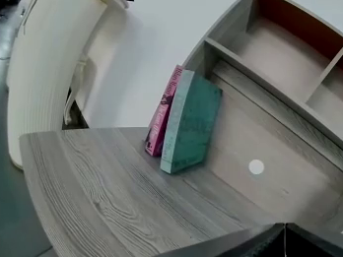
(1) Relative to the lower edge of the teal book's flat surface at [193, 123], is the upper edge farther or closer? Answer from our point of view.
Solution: Closer.
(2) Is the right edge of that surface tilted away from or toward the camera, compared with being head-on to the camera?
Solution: Away from the camera.
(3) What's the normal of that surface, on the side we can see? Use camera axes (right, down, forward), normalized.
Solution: x=0.72, y=0.28, z=-0.64
